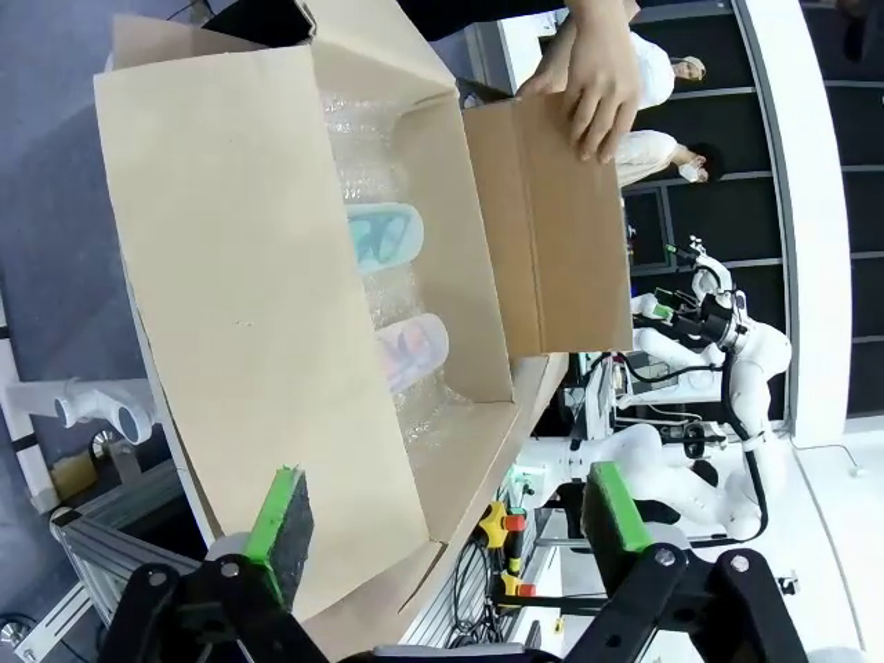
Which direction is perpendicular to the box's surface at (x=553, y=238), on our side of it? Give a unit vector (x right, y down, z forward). x=-0.39, y=0.24, z=-0.89
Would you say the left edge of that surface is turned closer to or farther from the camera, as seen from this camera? Farther from the camera.
